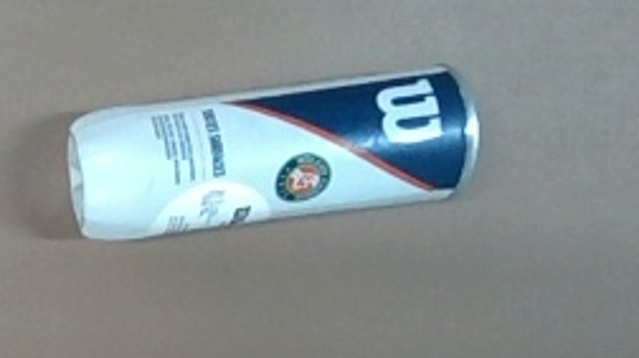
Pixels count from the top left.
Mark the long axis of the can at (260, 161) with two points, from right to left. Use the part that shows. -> (478, 129) and (69, 189)
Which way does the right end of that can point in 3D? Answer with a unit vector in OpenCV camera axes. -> x=0.93, y=-0.12, z=0.34
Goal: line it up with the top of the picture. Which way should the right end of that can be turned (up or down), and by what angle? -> Turn it 8° down.
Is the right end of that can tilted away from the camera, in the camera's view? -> Yes.
